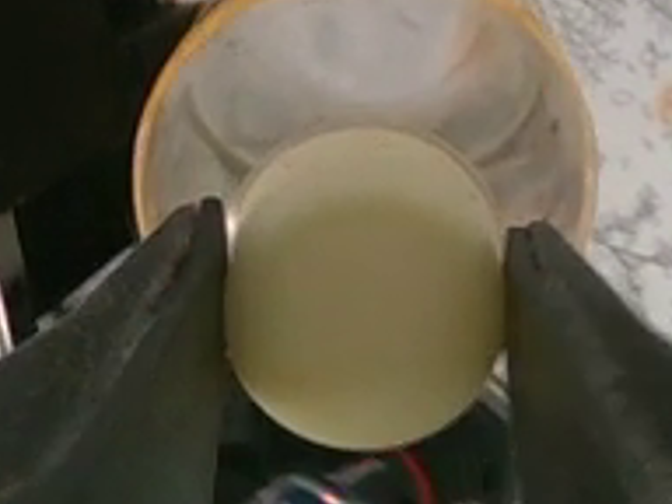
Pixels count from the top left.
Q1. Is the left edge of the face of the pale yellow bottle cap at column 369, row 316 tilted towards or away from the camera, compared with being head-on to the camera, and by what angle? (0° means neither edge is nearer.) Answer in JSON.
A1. {"direction": "towards", "degrees": 2}

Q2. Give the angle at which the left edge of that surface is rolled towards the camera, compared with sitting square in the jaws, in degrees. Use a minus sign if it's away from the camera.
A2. 2

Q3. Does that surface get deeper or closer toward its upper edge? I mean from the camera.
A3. closer

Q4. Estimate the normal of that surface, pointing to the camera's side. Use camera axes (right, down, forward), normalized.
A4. x=0.00, y=0.39, z=-0.92

